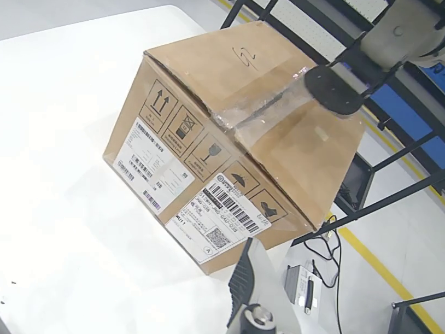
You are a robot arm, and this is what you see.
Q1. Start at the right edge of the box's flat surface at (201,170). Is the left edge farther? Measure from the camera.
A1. yep

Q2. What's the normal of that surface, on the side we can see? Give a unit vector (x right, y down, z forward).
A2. [-0.40, 0.34, -0.85]

